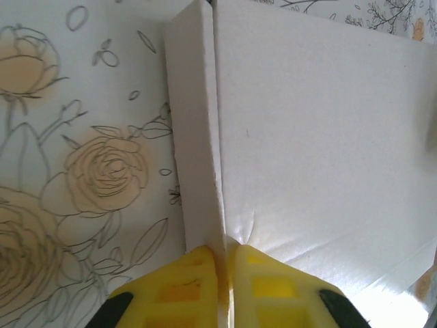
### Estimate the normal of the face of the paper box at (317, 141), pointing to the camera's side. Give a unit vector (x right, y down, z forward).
(0.57, 0.10, -0.81)

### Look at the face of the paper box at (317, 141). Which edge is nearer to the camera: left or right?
Left

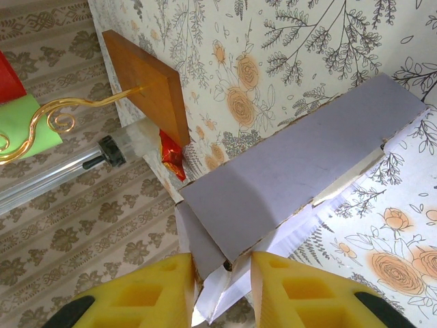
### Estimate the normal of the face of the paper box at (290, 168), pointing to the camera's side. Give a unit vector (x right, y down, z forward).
(0.12, -0.51, -0.85)

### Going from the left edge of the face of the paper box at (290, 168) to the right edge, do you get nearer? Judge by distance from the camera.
No

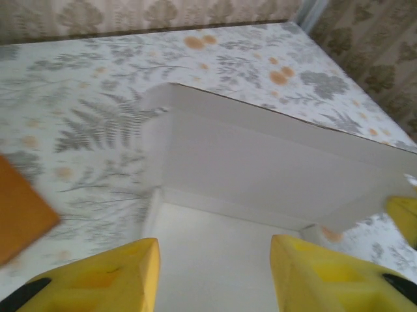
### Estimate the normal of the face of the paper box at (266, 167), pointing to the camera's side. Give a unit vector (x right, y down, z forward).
(-0.15, 0.81, -0.56)

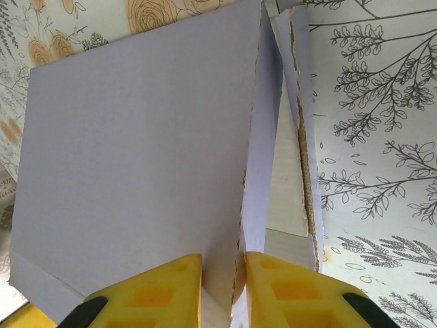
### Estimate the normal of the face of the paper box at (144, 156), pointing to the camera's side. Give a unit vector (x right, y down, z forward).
(-0.57, -0.06, -0.82)

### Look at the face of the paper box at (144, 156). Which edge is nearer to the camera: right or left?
Right

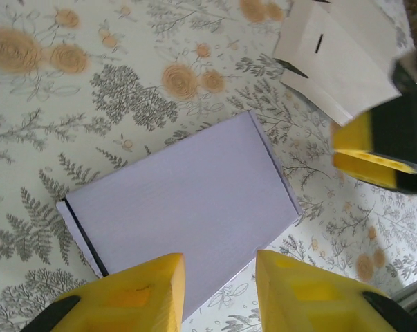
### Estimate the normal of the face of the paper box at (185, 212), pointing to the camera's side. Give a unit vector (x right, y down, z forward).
(0.45, -0.19, -0.87)

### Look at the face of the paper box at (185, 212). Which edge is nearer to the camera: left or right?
Left

